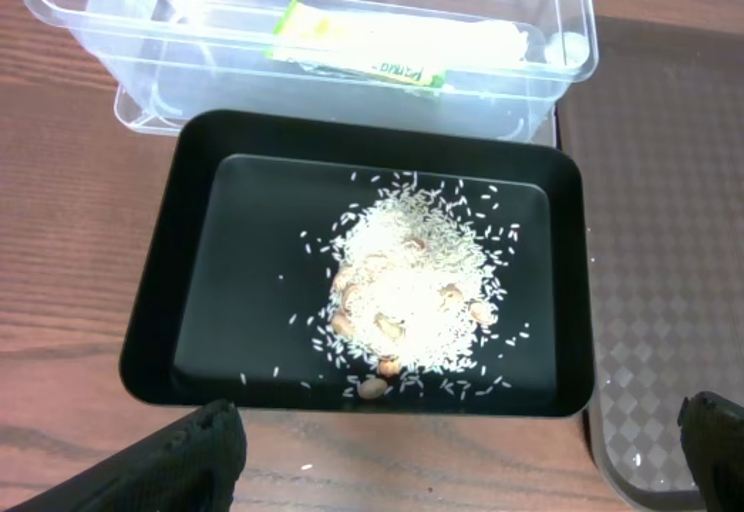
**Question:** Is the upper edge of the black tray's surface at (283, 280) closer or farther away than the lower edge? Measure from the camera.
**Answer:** farther away

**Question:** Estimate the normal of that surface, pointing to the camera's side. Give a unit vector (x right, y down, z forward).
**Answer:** [-0.02, -0.32, -0.95]

